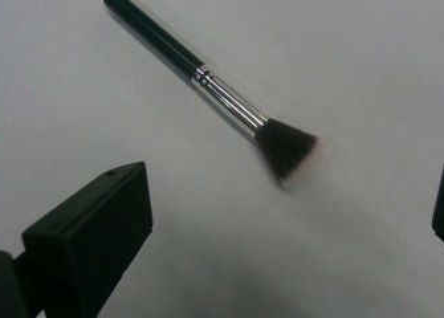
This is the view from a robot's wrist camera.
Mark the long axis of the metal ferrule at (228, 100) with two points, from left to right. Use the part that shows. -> (195, 71) and (260, 128)
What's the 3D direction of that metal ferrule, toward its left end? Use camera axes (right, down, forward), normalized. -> x=-0.72, y=-0.66, z=0.20
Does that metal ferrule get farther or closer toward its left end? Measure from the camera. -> Farther.
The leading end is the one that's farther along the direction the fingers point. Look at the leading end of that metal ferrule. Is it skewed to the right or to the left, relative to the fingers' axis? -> Left.
